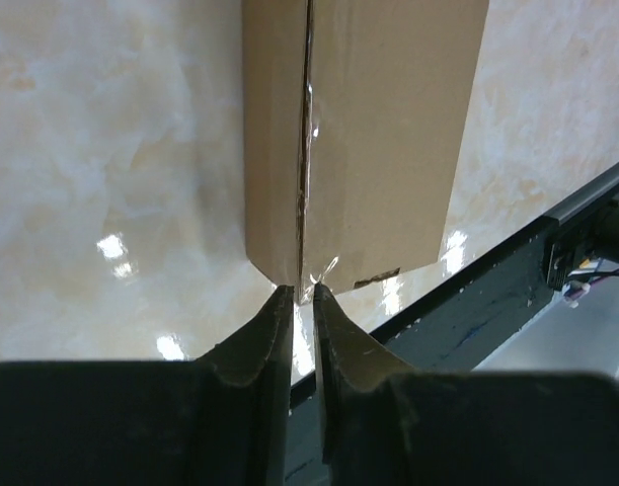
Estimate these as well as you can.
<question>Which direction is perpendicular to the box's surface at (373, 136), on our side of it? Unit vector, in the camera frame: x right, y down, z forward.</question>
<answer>x=0.56, y=0.33, z=-0.76</answer>
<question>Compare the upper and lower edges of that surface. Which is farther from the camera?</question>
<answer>Lower</answer>
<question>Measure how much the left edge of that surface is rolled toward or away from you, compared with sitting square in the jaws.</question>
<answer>34° toward</answer>
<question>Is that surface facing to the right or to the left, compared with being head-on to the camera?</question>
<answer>Right</answer>
